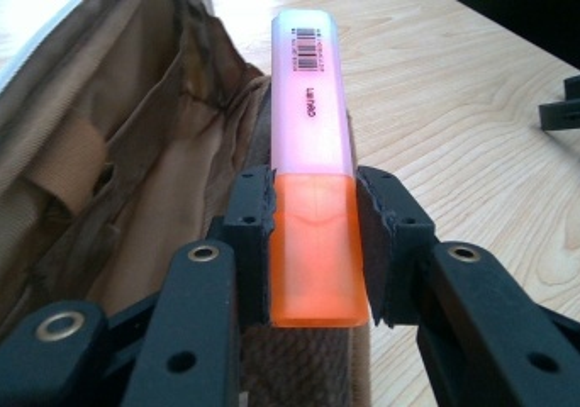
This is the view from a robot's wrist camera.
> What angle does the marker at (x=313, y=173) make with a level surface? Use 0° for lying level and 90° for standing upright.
12°
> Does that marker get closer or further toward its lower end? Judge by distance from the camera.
closer
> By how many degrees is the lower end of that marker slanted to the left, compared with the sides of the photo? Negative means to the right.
-3
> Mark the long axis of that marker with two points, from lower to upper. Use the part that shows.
(x=322, y=327) and (x=303, y=9)
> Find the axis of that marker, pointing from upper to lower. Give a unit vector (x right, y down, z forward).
(0.02, 0.89, -0.45)
